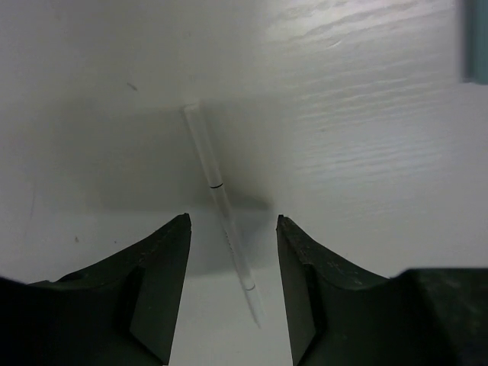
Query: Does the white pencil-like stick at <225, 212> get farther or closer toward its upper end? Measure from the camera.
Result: Closer.
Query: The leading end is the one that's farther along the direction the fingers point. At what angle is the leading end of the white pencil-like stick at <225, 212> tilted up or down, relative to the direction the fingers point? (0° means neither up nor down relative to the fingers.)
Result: Up by 69 deg.
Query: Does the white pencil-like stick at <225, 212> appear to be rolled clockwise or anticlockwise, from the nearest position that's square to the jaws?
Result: Anticlockwise.
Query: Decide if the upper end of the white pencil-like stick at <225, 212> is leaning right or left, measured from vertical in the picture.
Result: Left.
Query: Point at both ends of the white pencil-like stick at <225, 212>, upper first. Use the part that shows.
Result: <191, 104> and <261, 326>
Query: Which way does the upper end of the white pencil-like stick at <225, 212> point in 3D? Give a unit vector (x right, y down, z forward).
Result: [-0.23, -0.86, -0.46]
